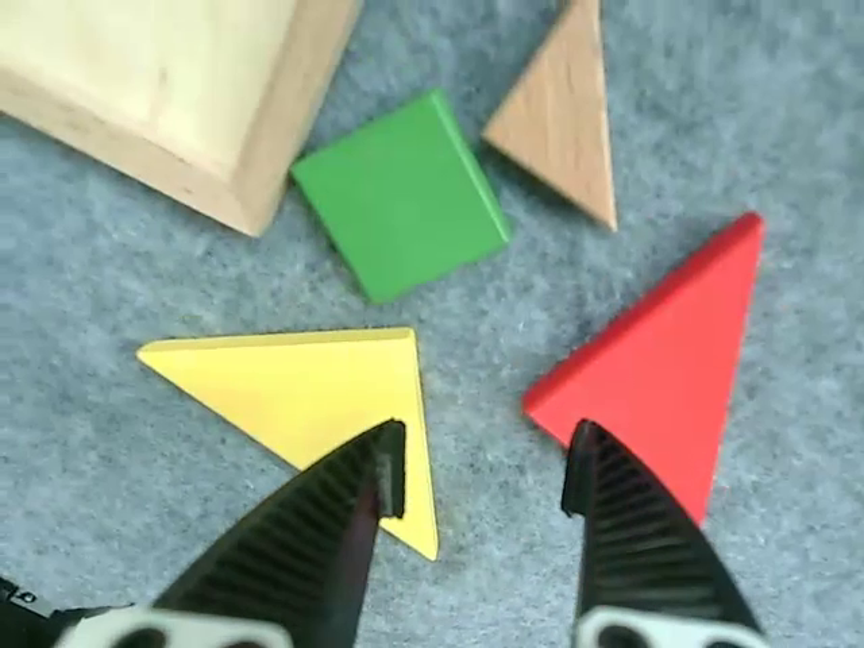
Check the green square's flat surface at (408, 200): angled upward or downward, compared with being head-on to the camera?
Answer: down
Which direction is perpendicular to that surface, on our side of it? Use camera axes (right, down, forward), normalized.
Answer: (-0.09, 0.44, -0.89)
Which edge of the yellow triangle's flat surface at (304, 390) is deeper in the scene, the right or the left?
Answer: left
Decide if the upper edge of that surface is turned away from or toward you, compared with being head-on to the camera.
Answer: toward
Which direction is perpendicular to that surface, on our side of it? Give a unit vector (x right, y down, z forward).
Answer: (-0.08, 0.46, -0.88)
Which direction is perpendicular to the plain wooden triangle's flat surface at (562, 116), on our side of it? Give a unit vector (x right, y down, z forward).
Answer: (-0.09, 0.44, -0.89)
